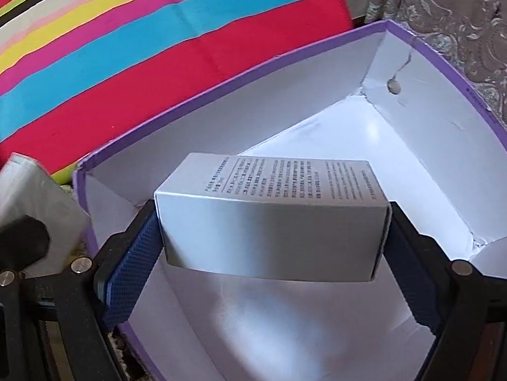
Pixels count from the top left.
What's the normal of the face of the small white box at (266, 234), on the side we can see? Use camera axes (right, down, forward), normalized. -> [-0.14, 0.40, -0.91]
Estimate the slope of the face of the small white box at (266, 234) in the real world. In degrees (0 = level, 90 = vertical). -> 42°.
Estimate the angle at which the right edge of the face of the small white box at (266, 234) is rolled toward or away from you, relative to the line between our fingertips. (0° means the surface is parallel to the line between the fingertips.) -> Toward me by 5°.
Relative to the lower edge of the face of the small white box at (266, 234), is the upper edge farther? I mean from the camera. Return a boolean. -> False
